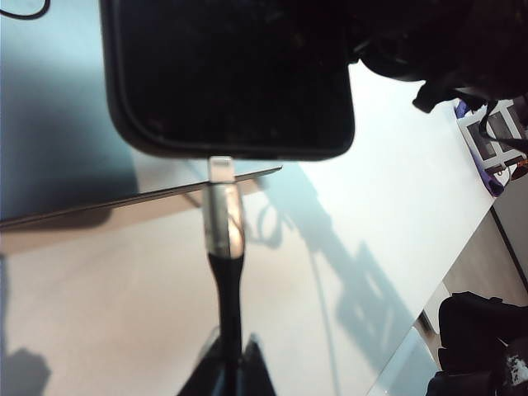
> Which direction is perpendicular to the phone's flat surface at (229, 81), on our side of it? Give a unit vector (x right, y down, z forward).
x=0.53, y=-0.10, z=-0.84
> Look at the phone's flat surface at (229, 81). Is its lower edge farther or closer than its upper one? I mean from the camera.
Closer.
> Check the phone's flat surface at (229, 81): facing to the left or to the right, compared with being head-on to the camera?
Right.
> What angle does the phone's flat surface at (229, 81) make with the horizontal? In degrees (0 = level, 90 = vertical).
21 degrees.
